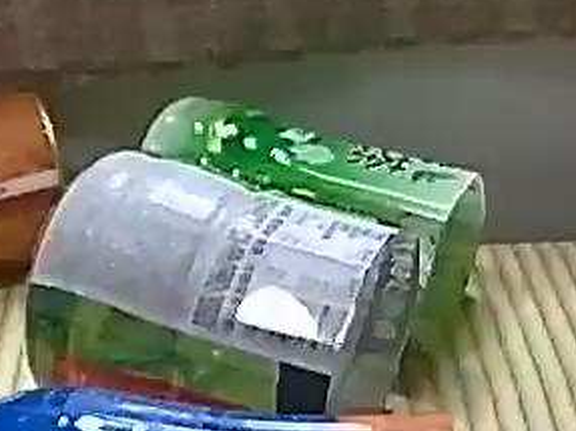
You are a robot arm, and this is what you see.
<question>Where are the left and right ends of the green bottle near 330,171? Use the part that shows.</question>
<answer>157,111 and 503,231</answer>
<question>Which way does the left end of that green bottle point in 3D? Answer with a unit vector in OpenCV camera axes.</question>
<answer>[-0.86, -0.32, 0.39]</answer>
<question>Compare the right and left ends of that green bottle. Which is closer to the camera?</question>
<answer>Right.</answer>
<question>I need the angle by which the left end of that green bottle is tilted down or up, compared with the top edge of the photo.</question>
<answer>19 degrees up.</answer>
